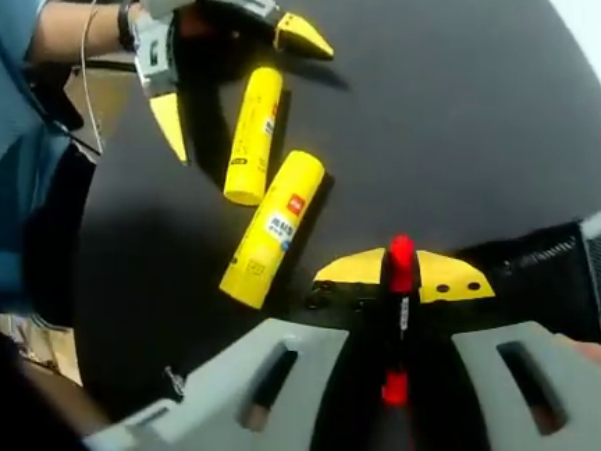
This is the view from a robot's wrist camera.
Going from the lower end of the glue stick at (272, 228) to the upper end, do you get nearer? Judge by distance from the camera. no
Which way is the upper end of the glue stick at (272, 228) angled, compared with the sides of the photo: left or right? right
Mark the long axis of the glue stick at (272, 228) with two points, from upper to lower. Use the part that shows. (311, 155) and (238, 300)
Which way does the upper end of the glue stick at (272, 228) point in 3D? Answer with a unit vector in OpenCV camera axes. x=0.44, y=-0.87, z=0.23
